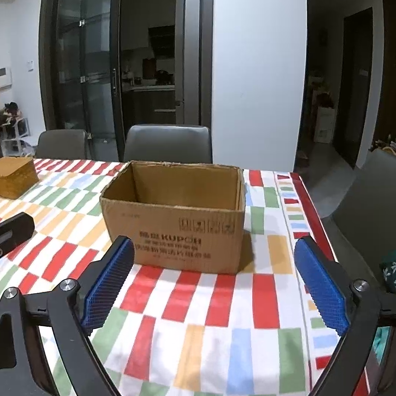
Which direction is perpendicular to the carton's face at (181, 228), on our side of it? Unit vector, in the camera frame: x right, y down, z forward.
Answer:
[-0.15, 0.56, -0.81]
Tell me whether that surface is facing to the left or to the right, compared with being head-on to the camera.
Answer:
Left
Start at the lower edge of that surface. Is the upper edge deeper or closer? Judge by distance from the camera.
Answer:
Closer
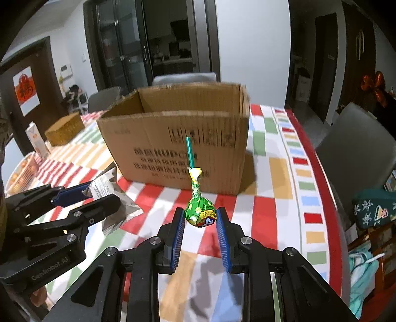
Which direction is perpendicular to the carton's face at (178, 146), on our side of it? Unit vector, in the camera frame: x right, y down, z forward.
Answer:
[-0.23, 0.69, -0.69]
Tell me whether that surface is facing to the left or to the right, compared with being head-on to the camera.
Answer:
Left
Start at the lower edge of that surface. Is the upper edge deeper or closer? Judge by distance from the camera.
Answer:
Closer
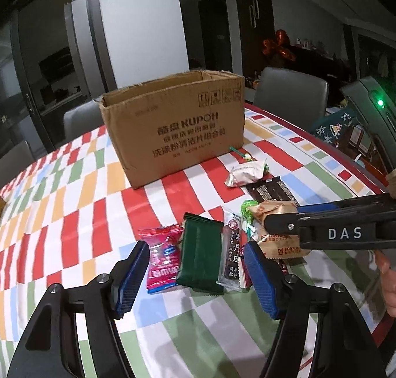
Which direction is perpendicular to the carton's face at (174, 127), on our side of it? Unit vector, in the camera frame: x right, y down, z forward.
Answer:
[0.45, 0.61, -0.65]
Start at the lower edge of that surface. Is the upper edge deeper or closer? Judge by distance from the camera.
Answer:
Closer
